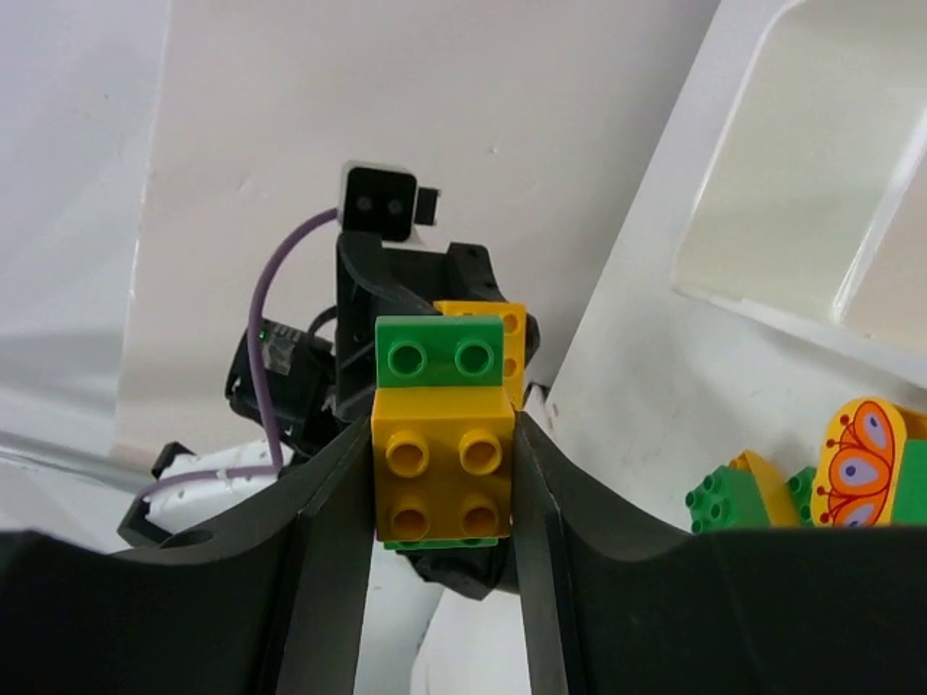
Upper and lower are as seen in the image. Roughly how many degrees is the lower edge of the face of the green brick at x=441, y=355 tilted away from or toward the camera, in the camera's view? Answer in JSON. {"direction": "away", "degrees": 9}
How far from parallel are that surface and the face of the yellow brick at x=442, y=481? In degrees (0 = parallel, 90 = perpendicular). 3°.
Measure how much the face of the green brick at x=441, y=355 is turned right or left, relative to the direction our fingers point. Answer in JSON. {"direction": "right", "degrees": 7}
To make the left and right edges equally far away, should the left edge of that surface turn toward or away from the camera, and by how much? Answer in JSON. {"turn": "away", "degrees": 2}
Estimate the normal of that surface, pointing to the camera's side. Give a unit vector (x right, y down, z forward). x=0.08, y=0.15, z=-0.99
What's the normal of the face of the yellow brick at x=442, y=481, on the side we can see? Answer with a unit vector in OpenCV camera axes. x=0.08, y=0.20, z=-0.98
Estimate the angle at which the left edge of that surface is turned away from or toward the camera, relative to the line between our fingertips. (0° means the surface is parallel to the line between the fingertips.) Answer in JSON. {"direction": "toward", "degrees": 5}
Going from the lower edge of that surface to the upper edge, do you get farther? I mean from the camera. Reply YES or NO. NO
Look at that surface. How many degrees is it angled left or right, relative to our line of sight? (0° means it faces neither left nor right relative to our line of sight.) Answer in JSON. {"direction": "right", "degrees": 3}
